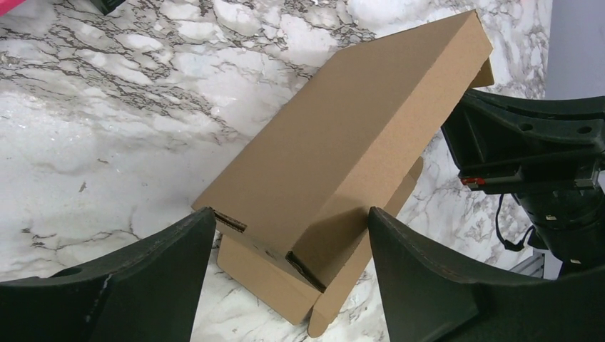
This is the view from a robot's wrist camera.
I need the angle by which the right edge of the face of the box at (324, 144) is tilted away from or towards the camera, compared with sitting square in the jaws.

33 deg towards

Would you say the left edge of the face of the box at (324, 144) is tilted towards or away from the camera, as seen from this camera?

away

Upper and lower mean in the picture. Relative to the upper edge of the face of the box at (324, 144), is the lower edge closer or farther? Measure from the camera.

closer

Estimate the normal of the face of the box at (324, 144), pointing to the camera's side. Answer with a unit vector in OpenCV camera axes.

[-0.54, -0.68, -0.49]

